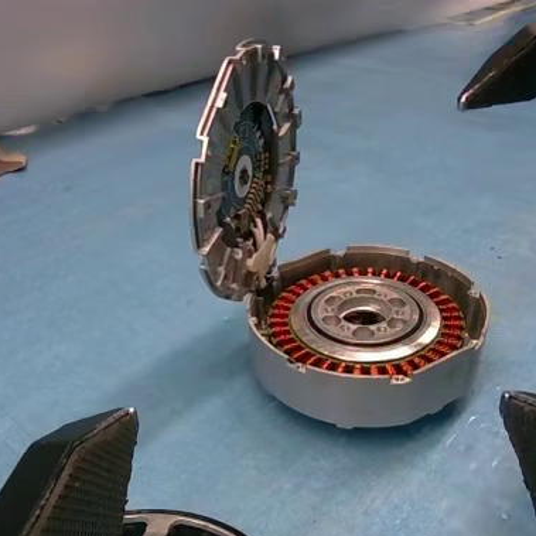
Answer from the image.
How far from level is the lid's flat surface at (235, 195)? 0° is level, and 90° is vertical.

89°.

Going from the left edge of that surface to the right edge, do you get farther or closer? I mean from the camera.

Farther.

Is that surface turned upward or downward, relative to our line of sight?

Downward.

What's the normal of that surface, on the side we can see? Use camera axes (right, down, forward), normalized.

(0.90, 0.19, -0.38)

